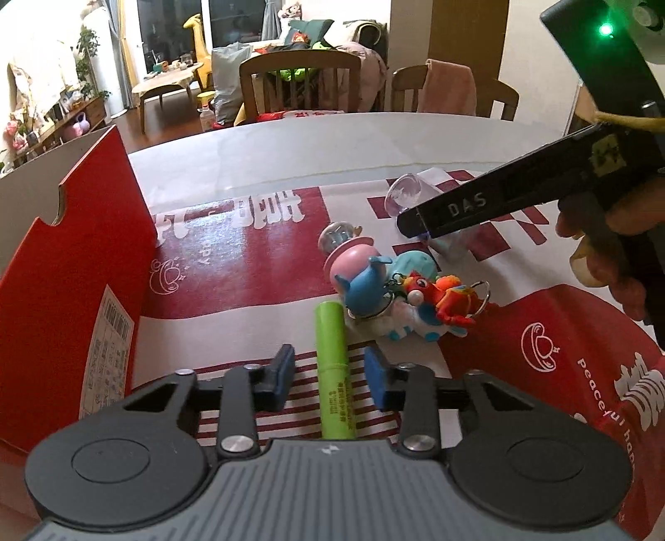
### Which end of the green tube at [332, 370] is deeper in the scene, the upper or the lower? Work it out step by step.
Ends: upper [327, 300]; lower [338, 440]
Axis, lower to upper (right, down, forward): (-0.07, -0.75, 0.66)
Result: upper

